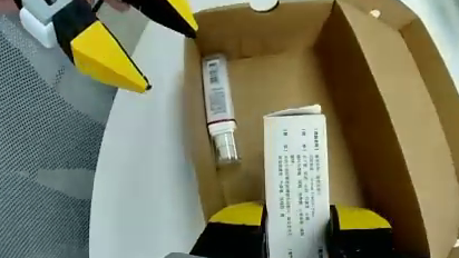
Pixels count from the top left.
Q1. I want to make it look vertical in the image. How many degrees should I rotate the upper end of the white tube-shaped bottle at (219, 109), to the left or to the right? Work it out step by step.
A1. Ends: upper (212, 55); lower (229, 163)
Result: Turn it 9 degrees right

